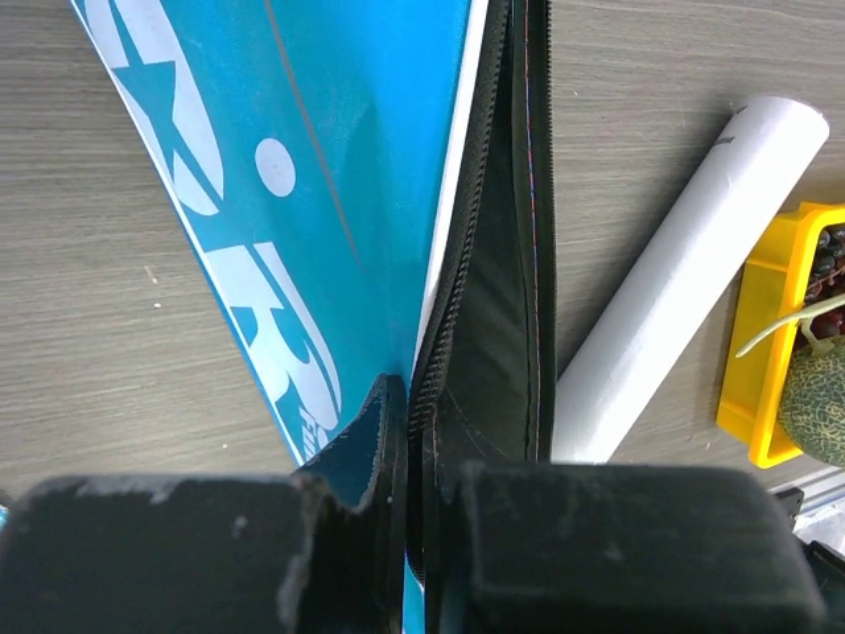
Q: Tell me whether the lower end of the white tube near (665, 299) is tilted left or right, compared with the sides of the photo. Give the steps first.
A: Ends: lower (558, 464); upper (792, 100)
Result: Left
